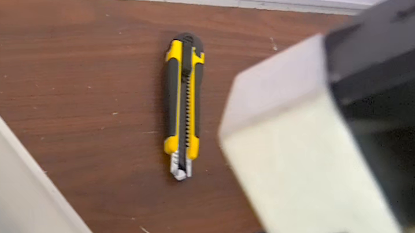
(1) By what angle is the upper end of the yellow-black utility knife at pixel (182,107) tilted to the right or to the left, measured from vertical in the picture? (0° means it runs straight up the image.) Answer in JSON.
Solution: {"direction": "right", "degrees": 3}
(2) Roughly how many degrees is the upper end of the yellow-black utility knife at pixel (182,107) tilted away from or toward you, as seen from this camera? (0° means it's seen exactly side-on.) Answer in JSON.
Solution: {"direction": "away", "degrees": 36}
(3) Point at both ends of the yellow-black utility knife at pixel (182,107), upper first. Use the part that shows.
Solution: (185,33) and (179,181)
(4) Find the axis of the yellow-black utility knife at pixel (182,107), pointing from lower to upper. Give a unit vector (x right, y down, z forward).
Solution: [0.01, -0.83, 0.56]
